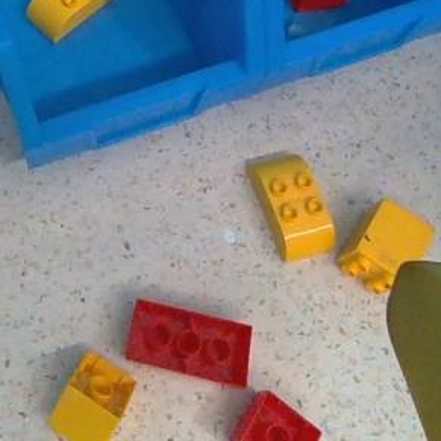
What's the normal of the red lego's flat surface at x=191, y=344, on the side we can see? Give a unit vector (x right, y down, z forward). [0.16, -0.18, -0.97]
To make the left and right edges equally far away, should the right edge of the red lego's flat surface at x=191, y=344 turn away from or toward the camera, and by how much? Turn it 6° toward the camera
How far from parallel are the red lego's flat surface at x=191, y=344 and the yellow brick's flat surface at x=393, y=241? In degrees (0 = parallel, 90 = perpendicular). 5°
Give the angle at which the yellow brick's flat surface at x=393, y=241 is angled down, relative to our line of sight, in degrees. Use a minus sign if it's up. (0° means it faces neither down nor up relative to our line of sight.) -16
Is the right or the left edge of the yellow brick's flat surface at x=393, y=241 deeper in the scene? Right
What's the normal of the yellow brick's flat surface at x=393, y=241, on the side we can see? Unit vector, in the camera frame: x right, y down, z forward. [0.18, -0.26, -0.95]
